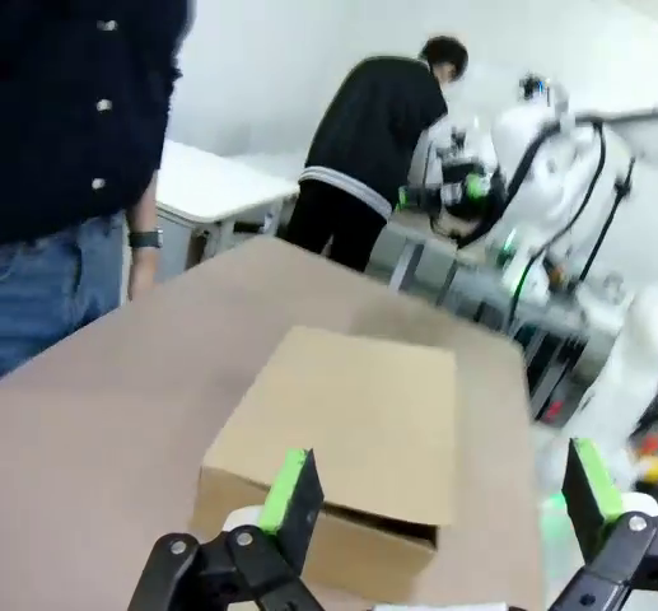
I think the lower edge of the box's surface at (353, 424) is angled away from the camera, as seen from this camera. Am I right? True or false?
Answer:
False.
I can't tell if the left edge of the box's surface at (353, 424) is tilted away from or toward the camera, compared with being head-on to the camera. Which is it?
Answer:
Toward the camera.
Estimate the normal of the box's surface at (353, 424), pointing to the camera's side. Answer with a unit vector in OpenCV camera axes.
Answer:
(0.12, -0.90, -0.43)
